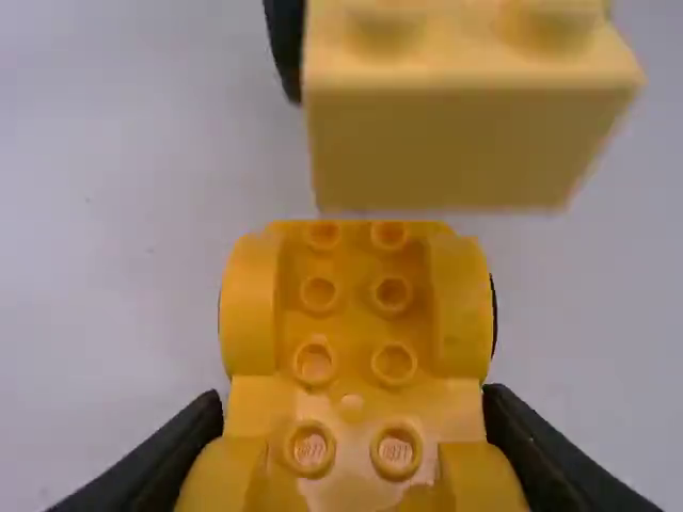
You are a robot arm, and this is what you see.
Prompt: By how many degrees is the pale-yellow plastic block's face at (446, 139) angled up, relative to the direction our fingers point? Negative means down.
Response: -32

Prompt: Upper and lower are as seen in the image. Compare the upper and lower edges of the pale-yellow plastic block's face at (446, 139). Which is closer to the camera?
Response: The upper edge.

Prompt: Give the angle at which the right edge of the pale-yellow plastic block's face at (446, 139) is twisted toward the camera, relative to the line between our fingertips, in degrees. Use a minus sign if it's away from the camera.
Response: -1

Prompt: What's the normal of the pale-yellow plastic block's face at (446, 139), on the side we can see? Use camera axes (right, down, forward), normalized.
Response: [0.00, 0.84, -0.54]

